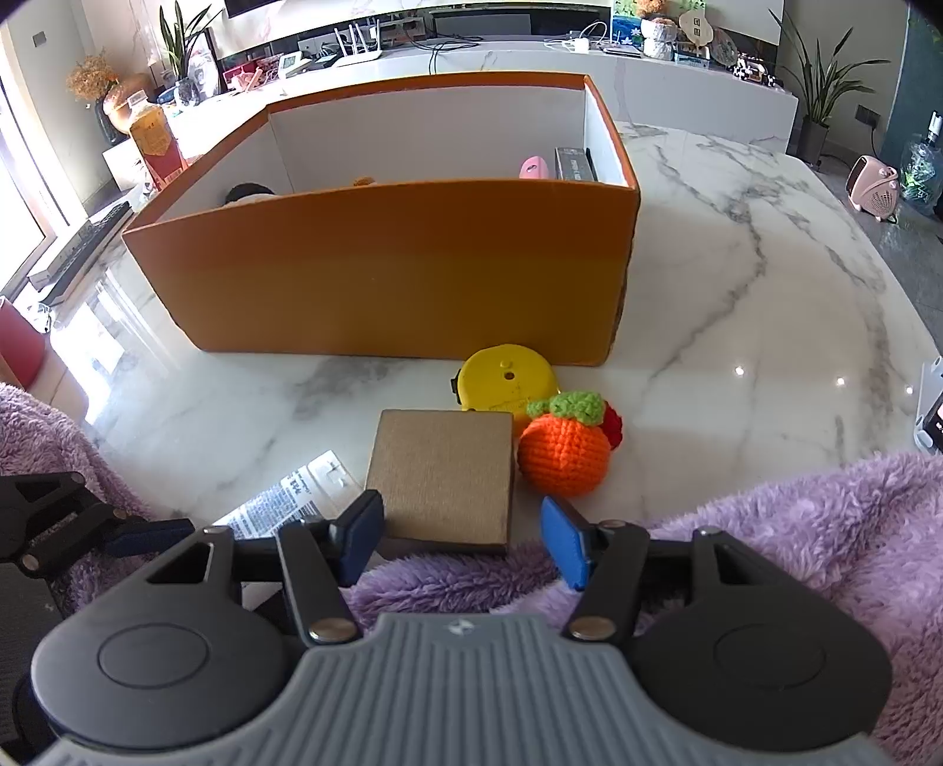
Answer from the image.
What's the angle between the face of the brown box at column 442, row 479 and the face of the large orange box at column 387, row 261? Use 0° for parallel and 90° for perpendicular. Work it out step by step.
Normal (right, down, forward): (-0.09, -0.60, -0.80)
Other normal: (-0.13, 0.79, -0.59)
Result: 90 degrees
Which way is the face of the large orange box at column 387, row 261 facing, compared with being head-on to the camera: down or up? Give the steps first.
Normal (right, down, forward): (-0.13, 0.79, -0.59)
Result: down
